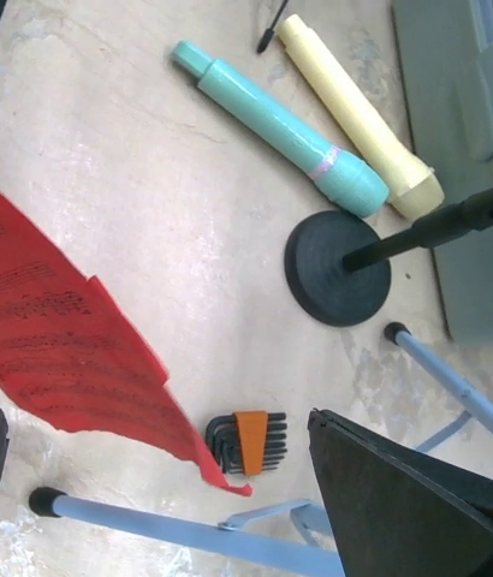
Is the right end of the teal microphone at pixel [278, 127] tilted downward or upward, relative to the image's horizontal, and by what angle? Down by 38 degrees
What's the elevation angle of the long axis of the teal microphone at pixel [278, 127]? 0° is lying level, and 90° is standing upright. 4 degrees
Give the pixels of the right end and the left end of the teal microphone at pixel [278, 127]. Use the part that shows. [379, 208] and [175, 47]
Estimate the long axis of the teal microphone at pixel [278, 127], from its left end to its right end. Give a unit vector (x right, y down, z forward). x=0.78, y=0.60, z=0.18
